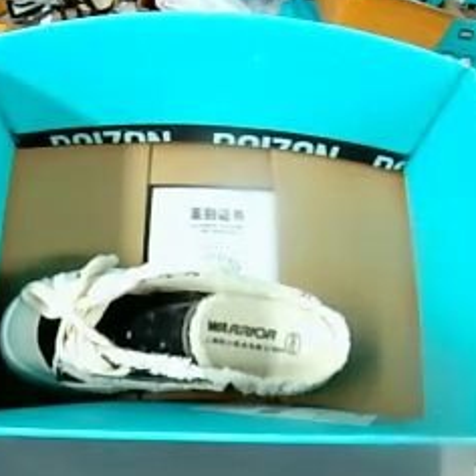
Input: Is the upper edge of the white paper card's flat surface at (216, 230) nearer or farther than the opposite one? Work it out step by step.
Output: Normal (right, down, forward): x=0.07, y=-0.38, z=-0.92
Result: farther
